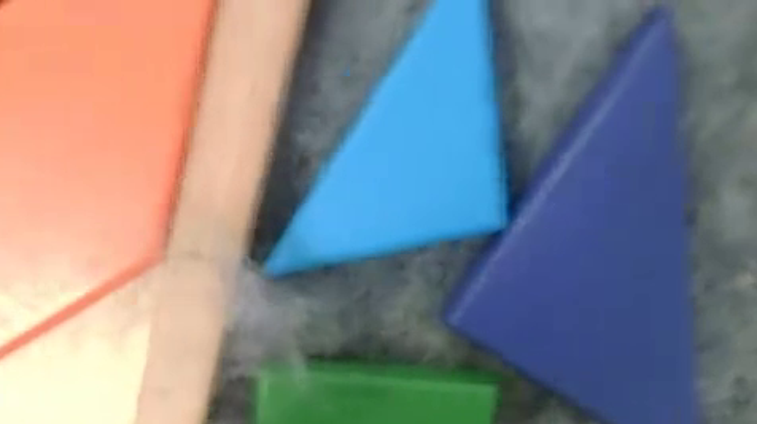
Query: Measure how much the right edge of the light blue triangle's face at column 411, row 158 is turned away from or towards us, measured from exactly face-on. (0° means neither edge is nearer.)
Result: 3 degrees away from us.
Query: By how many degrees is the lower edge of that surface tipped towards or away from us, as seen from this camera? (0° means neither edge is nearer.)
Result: 4 degrees away from us.
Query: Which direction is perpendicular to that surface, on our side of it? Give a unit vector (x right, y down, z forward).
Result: [0.01, 0.14, -0.99]
